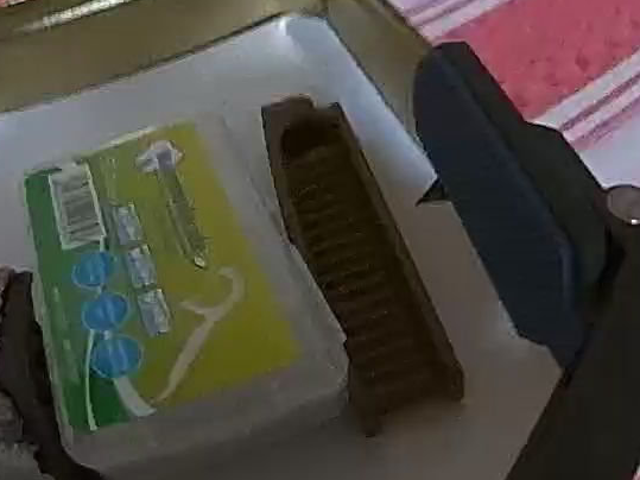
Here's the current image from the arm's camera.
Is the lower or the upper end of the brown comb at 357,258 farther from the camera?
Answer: the upper end
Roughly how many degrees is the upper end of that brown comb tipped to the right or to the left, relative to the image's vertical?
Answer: to the left by 24 degrees
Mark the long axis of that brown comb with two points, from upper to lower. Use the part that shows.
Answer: 286,97 and 426,416
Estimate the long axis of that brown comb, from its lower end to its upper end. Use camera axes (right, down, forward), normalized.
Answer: [-0.32, -0.78, 0.54]
